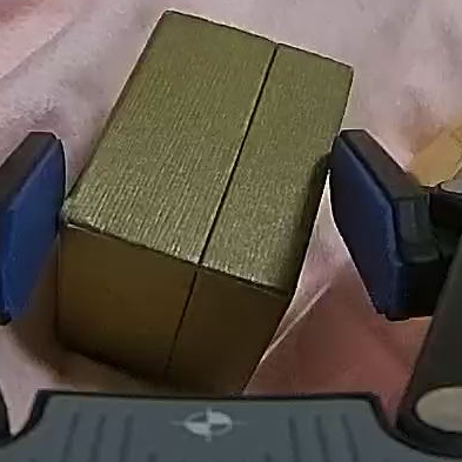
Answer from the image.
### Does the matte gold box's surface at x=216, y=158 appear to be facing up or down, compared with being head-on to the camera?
up

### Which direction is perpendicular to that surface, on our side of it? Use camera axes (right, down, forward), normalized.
x=0.19, y=-0.50, z=-0.84

